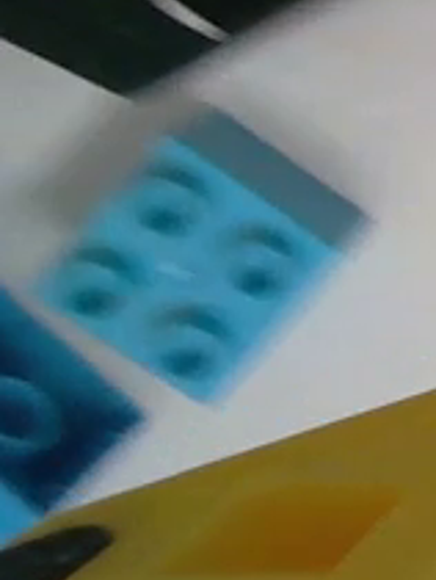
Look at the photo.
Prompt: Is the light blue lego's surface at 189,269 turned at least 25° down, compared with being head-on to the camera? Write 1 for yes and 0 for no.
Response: 0

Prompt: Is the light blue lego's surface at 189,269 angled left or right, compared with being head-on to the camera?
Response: Left.

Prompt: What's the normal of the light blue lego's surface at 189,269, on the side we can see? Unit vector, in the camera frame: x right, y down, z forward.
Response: (-0.26, 0.29, -0.92)

